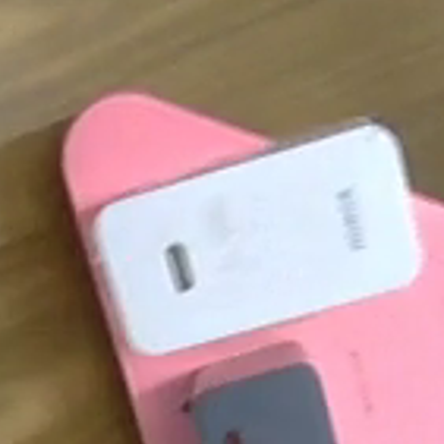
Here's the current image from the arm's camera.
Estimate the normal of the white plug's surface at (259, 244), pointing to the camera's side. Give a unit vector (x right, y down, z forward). (-0.06, 0.07, -1.00)
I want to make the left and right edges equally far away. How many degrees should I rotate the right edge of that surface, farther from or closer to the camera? turn it 2 deg farther from the camera
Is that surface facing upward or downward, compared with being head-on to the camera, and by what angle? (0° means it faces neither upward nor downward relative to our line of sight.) 5 deg down
